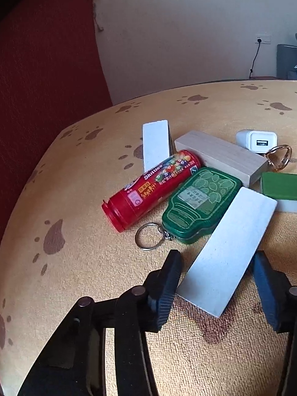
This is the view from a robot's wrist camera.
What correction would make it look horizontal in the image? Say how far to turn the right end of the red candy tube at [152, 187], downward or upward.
Turn it down by 38 degrees.
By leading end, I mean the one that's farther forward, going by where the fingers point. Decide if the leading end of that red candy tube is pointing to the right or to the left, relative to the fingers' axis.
Right.
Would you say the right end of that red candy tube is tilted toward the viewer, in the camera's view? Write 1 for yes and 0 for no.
0
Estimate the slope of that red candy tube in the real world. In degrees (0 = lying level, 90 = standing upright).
2 degrees.
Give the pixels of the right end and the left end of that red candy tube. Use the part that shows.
[196, 154] and [110, 222]
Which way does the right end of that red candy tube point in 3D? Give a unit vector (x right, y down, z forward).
[0.77, -0.61, 0.18]
